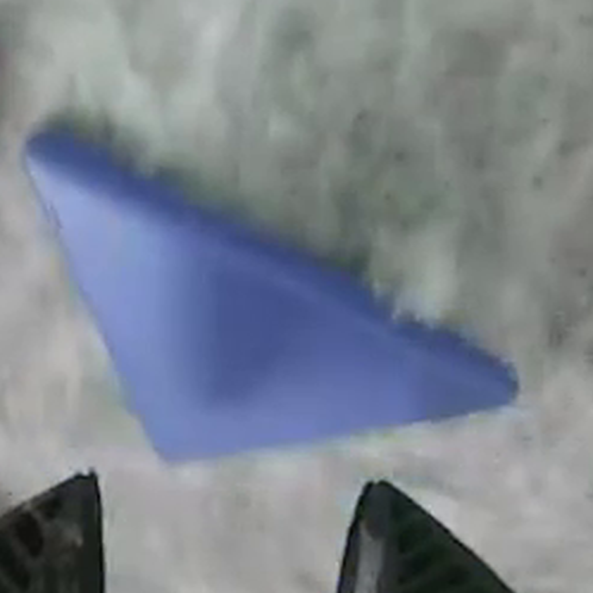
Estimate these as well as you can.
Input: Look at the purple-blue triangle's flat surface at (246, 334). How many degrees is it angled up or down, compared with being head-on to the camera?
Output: down by 35°
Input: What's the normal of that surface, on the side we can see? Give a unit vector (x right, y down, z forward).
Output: [0.01, 0.55, -0.83]
